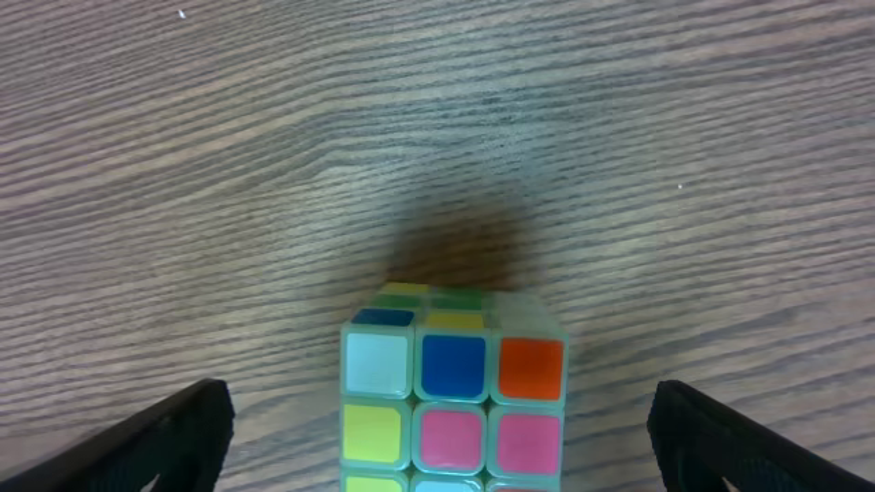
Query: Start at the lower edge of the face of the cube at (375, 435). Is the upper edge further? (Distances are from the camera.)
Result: no
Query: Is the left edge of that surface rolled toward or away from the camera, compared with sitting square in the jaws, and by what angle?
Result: away by 3 degrees
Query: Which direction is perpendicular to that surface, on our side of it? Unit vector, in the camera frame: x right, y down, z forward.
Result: x=-0.06, y=0.08, z=-0.99
